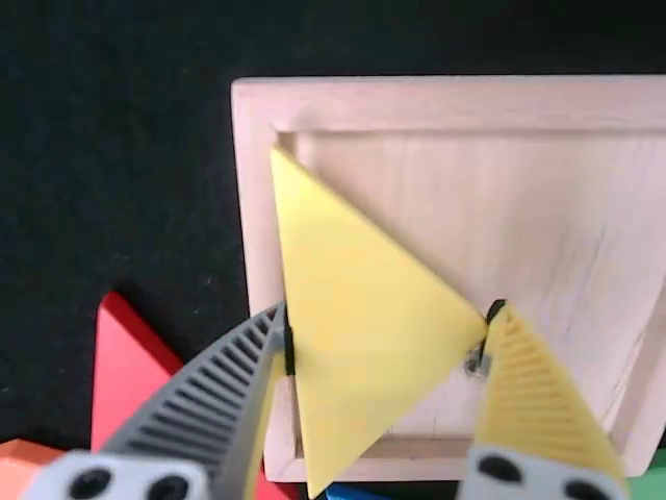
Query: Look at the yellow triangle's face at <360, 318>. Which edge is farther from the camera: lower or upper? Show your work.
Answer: Normal (right, down, forward): (-0.02, 0.39, -0.92)
Result: lower
